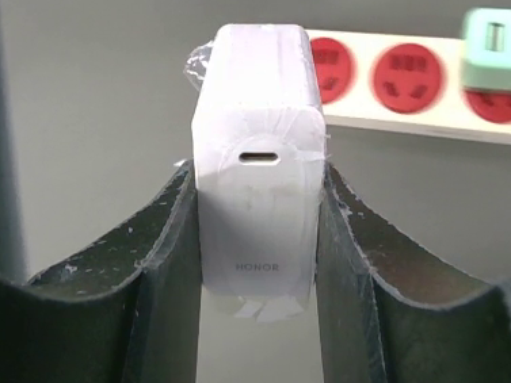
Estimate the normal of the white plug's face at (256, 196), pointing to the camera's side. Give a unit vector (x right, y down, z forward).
x=-0.03, y=0.54, z=-0.84
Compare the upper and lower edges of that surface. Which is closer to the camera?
the upper edge
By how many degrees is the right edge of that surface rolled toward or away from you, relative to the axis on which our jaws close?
0°
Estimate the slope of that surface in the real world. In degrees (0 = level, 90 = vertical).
39°
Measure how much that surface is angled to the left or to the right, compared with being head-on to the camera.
2° to the left
